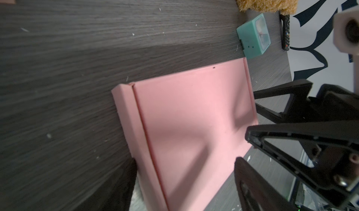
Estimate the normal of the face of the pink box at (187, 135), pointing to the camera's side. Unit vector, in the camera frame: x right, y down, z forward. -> x=0.55, y=0.00, z=-0.84
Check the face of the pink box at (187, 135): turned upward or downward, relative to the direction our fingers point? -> upward
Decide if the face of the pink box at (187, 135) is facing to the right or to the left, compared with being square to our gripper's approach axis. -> to the right
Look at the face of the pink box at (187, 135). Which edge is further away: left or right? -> the right edge
